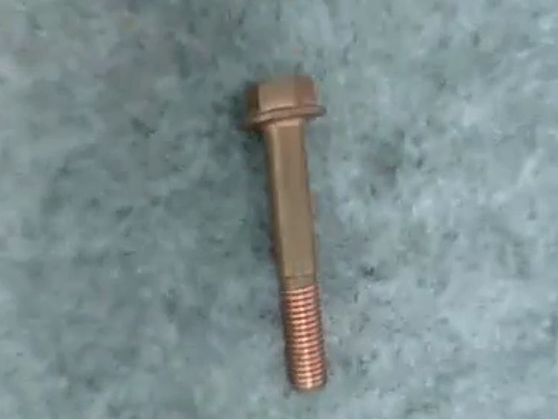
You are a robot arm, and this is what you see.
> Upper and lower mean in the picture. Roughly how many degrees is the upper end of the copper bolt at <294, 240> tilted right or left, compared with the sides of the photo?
Left by 5°
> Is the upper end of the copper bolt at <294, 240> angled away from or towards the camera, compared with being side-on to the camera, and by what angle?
Towards by 4°
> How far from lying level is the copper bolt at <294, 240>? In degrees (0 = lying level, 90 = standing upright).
5°
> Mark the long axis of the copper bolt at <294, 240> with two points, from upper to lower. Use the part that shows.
<279, 78> and <308, 390>
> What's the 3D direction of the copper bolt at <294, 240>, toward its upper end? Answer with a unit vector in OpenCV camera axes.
(-0.12, -0.99, -0.03)
